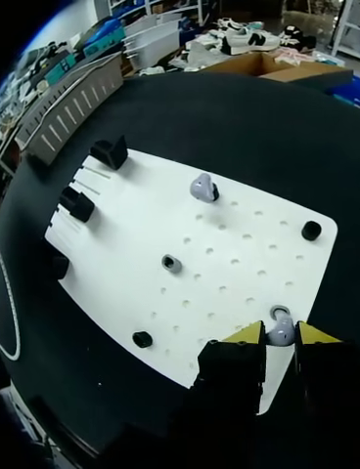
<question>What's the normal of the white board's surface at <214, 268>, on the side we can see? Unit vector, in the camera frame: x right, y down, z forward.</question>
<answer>(-0.35, -0.34, -0.87)</answer>
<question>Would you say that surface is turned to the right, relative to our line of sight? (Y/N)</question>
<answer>N</answer>
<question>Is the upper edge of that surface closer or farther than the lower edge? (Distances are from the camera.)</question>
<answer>farther</answer>
